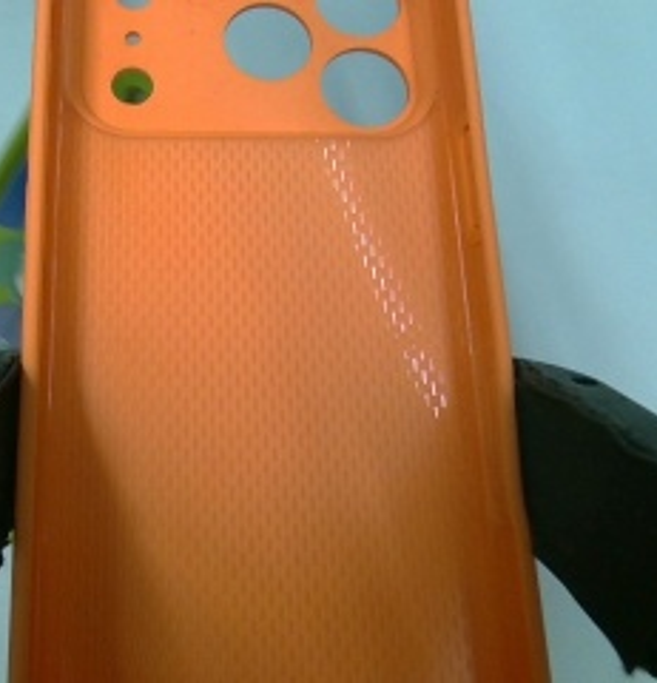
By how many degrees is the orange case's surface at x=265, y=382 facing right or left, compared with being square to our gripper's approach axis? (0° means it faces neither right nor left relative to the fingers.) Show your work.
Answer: Normal (right, down, forward): [0.22, -0.18, -0.96]
Fingers: [-0.20, -0.31, 0.93]
Result: 1° right.
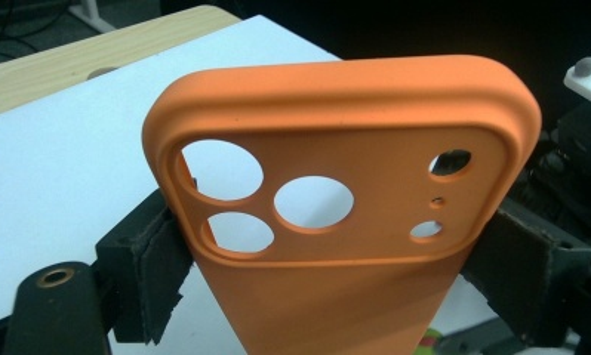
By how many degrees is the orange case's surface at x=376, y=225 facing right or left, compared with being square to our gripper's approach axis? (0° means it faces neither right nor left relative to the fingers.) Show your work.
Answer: Normal (right, down, forward): [-0.03, 0.65, -0.76]
Fingers: [0.00, -0.30, 0.95]
Result: 2° left.
